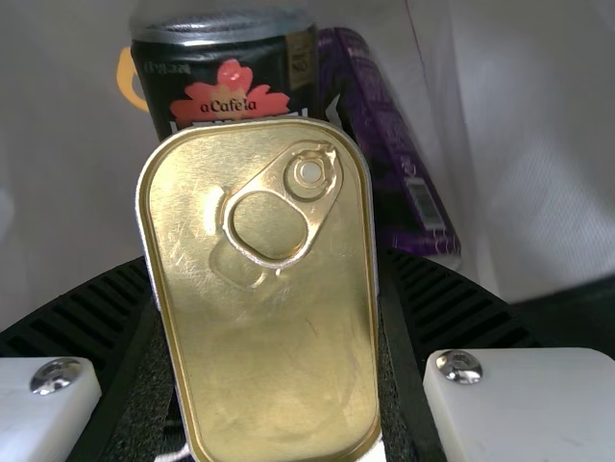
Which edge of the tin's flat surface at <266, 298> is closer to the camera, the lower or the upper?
Upper.

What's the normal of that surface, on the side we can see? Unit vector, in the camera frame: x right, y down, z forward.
(0.10, 0.14, -0.98)

